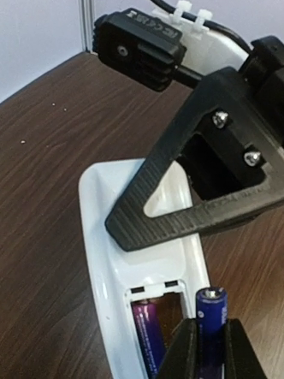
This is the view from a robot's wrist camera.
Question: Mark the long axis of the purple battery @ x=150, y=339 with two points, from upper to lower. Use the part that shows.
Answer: x=144, y=300 and x=156, y=378

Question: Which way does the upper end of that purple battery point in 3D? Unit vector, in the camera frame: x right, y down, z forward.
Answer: (-0.07, -0.94, 0.32)

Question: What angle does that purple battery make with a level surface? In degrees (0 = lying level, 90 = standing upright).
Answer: 20°

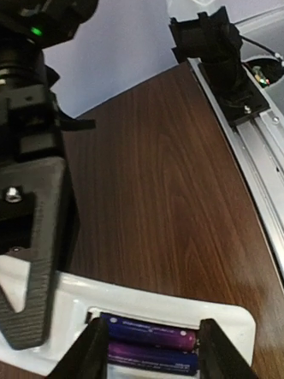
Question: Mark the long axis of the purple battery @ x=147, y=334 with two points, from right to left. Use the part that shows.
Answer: x=196, y=342 and x=98, y=323

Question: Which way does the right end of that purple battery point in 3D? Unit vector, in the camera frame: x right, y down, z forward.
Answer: (0.97, 0.23, -0.03)

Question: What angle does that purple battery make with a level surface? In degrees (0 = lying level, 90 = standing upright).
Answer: 34°

